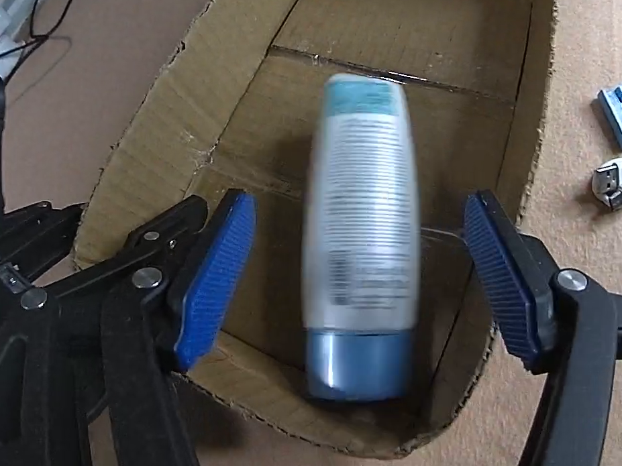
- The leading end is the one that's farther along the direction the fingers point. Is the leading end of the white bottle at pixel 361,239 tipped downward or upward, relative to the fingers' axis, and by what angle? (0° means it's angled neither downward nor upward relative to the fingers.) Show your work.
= Ends: upper 365,75; lower 357,401
Axis, lower to upper (right, down, forward): [0.06, -0.99, 0.16]
Fingers: [0.10, -0.57, 0.82]
Result: Upward by 46 degrees.
